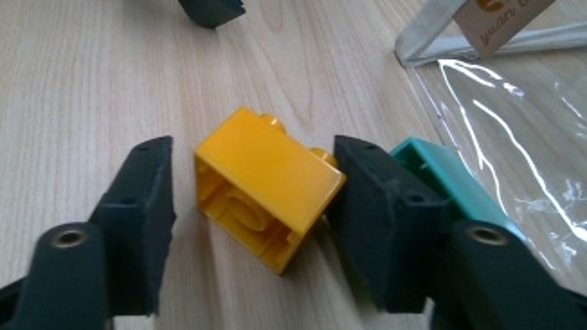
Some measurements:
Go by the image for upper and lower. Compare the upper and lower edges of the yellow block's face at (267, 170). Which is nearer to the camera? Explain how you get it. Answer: Normal (right, down, forward): (0.20, -0.52, -0.83)
Result: The lower edge
